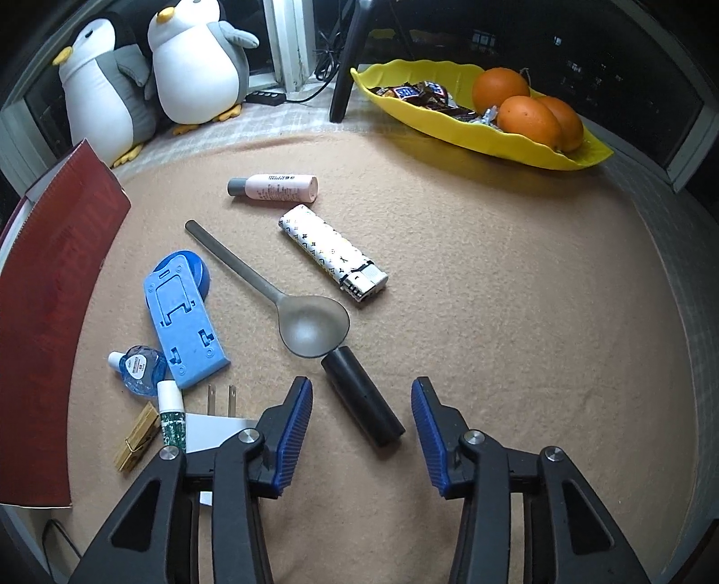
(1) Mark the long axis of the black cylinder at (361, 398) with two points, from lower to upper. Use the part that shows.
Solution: (391, 444) and (331, 350)
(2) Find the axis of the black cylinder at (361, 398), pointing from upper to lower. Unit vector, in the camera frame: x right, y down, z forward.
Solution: [0.53, 0.77, -0.36]
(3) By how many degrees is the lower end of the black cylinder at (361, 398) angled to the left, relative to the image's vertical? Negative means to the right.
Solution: -33
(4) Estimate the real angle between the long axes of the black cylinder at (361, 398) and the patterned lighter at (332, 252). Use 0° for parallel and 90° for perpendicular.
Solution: 11 degrees
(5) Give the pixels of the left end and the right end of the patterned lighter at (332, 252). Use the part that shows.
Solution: (286, 211) and (378, 294)
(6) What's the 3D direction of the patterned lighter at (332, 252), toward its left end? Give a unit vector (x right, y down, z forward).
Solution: [-0.68, -0.65, 0.33]
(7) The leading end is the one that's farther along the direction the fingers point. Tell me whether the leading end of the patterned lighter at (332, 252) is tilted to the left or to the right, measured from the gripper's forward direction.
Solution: Left
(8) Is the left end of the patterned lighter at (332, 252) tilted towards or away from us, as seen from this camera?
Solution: Away
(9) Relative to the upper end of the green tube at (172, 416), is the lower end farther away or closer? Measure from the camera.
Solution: Closer
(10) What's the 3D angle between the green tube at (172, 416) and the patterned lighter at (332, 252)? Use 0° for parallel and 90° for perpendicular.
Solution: 25 degrees
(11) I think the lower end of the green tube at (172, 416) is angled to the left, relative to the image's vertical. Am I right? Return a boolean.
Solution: False
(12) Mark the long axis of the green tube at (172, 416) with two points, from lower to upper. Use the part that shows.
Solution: (179, 452) and (167, 380)
